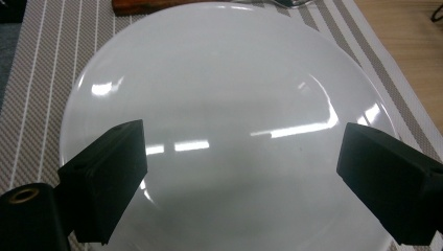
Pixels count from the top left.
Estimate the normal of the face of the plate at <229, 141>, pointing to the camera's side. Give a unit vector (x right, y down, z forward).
(0.14, -0.41, -0.90)
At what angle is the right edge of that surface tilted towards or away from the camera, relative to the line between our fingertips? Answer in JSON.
{"direction": "away", "degrees": 8}
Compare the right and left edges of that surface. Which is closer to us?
Left
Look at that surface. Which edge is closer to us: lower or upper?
Lower
